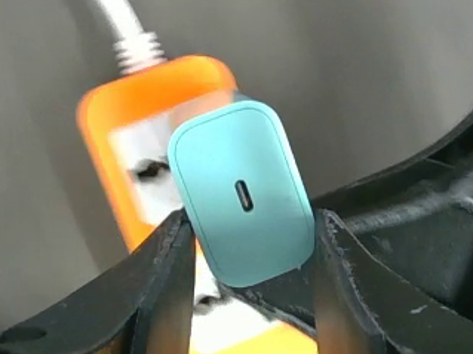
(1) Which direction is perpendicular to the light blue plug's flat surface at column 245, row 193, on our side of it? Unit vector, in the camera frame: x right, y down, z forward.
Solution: (0.01, 0.20, -0.98)
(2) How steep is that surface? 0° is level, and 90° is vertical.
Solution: 26 degrees
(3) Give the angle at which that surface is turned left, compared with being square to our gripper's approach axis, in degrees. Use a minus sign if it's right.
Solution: -4
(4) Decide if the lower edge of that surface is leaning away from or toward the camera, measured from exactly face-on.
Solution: away
